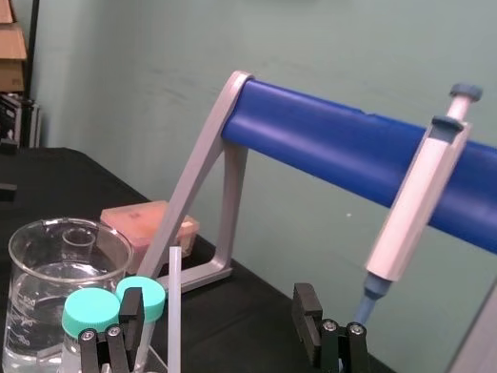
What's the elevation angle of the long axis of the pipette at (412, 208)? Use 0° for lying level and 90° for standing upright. 76 deg
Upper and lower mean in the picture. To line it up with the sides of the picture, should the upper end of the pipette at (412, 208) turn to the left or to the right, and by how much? turn it to the left by 25 deg
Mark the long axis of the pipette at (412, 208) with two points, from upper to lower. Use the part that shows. (468, 85) and (358, 323)
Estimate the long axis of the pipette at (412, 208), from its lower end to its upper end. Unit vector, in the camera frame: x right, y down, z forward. [0.38, -0.92, -0.09]
